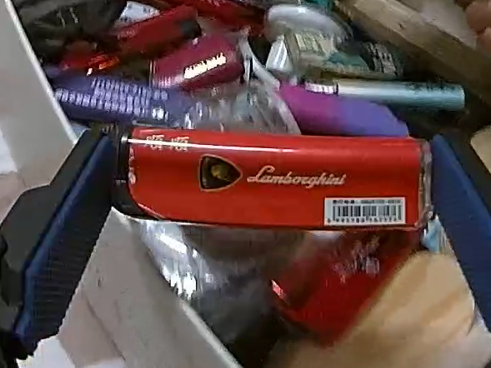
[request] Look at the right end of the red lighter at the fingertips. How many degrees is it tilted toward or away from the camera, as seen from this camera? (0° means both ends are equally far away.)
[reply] Toward by 1 degree.
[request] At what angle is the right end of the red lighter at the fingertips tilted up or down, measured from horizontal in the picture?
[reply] Down by 3 degrees.
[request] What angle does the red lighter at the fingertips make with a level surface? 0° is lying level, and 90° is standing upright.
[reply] 17 degrees.
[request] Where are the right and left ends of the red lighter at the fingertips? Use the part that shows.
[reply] (429, 187) and (119, 169)
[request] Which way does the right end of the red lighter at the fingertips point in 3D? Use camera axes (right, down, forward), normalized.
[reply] x=1.00, y=0.07, z=-0.07
